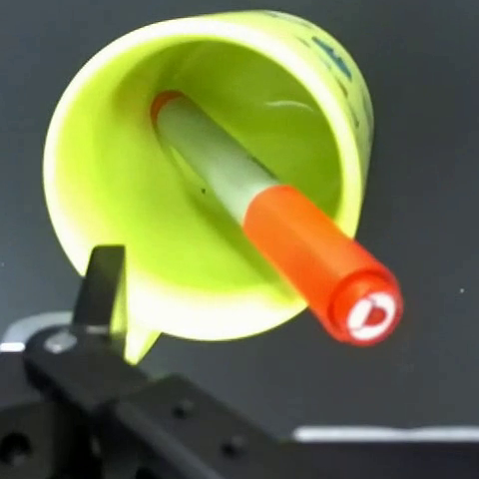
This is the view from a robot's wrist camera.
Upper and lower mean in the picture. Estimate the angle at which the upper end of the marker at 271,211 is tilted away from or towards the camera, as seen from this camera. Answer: Away by 56°.
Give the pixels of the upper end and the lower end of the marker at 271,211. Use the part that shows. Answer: 157,95 and 390,333
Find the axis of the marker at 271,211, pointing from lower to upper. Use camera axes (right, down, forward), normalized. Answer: x=-0.39, y=-0.47, z=0.79
